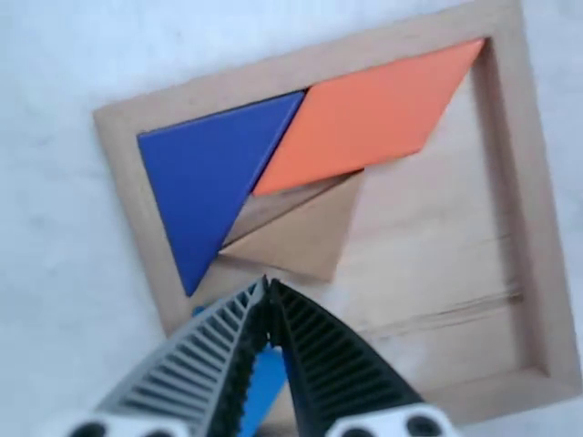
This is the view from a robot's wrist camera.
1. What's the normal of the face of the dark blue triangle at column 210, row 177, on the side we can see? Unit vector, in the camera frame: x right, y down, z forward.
x=0.03, y=0.24, z=-0.97
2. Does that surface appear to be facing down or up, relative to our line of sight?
Down
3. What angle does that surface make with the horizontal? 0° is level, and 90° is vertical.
2 degrees
